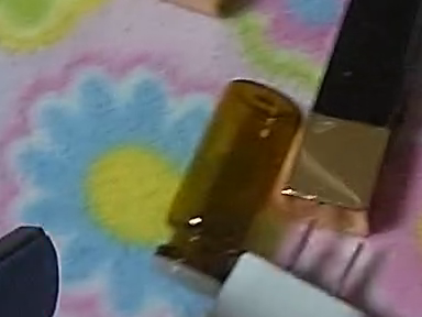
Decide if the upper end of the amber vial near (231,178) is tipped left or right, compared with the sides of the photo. Right
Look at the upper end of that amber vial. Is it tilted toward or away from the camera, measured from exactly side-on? Away from the camera
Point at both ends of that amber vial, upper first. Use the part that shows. (269,86) and (193,270)
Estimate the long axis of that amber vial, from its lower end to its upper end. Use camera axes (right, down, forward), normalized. x=0.38, y=-0.89, z=0.26
